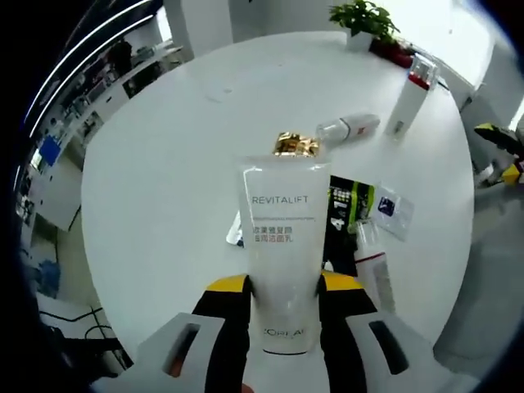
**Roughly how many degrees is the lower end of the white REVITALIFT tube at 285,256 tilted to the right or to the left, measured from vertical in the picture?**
0 degrees.

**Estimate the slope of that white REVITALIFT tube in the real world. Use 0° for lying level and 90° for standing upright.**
36 degrees.

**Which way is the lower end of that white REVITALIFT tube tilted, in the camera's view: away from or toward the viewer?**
Away.

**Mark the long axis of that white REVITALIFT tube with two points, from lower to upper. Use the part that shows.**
283,354 and 285,155

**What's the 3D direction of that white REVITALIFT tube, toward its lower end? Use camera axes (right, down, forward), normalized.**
x=0.02, y=0.99, z=0.15

